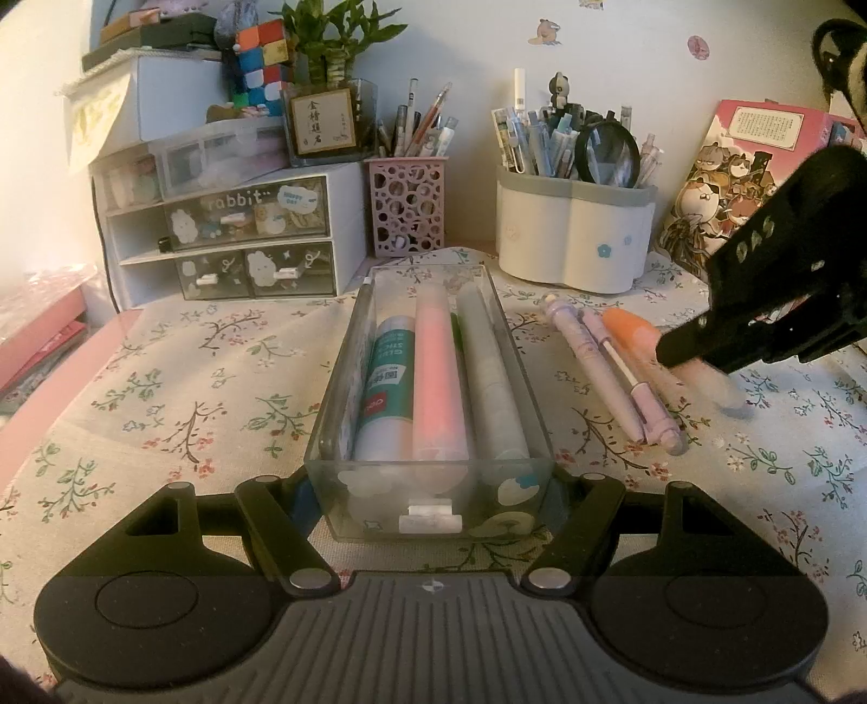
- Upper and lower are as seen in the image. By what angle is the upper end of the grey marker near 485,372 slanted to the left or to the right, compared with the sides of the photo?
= 12° left
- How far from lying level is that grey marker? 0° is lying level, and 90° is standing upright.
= 1°
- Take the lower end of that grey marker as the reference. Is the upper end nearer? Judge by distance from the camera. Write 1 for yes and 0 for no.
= 0
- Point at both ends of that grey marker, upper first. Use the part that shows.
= 465,282 and 504,463
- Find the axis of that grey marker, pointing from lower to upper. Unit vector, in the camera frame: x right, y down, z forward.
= x=-0.02, y=-0.53, z=0.85
